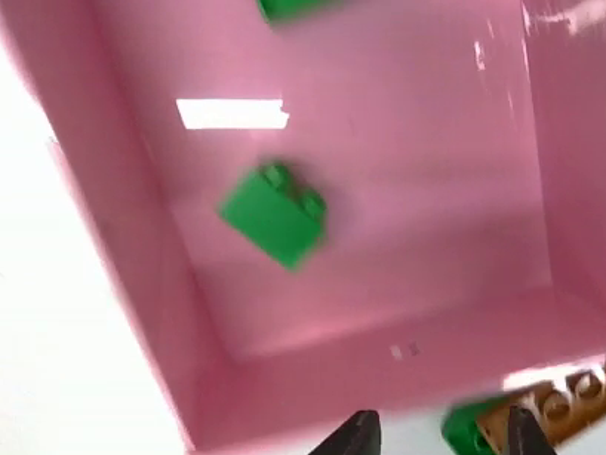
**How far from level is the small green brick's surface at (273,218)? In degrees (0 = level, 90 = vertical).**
0 degrees

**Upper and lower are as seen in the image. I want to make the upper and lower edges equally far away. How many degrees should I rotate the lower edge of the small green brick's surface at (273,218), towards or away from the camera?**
Turn it 10 degrees towards the camera

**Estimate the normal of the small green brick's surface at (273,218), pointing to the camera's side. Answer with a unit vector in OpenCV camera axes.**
x=-0.03, y=0.18, z=-0.98

